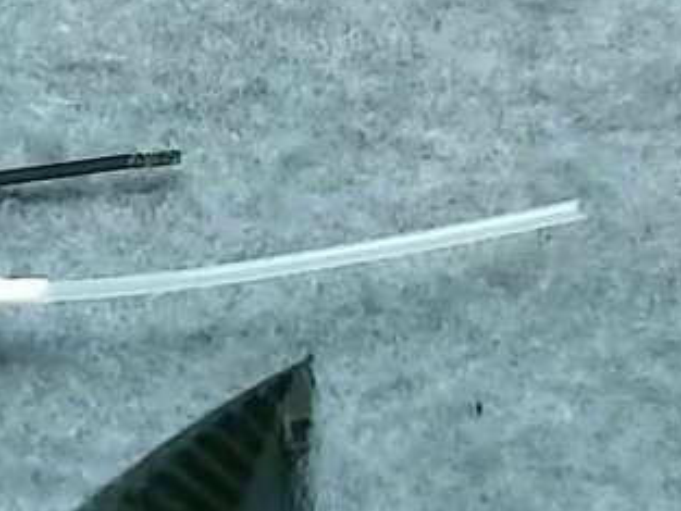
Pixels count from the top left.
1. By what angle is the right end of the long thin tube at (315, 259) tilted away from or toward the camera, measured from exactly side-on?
8 deg toward the camera
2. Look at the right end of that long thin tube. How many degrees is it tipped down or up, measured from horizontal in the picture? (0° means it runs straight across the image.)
9 deg up
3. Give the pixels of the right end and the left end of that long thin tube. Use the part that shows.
(581, 215) and (45, 303)
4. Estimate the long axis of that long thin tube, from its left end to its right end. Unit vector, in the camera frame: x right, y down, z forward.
x=0.98, y=-0.16, z=-0.10
